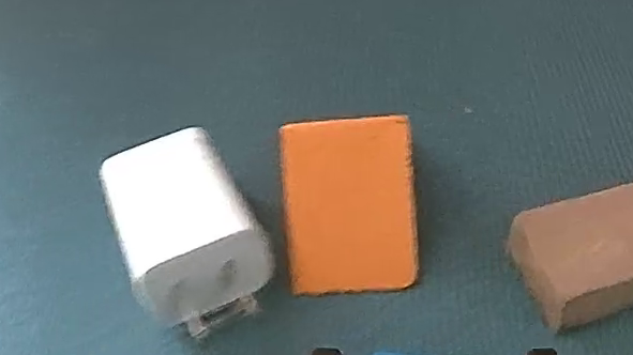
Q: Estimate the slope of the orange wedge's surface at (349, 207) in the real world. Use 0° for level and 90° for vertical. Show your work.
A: Normal (right, down, forward): x=-0.04, y=0.02, z=-1.00
Up: x=-0.06, y=-0.69, z=-0.72
Result: 45°
